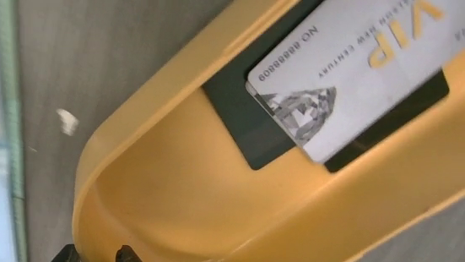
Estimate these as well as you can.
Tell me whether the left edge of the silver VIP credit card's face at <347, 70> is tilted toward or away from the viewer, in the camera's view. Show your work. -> Normal (right, down, forward): [0.35, 0.32, -0.88]
Result: toward
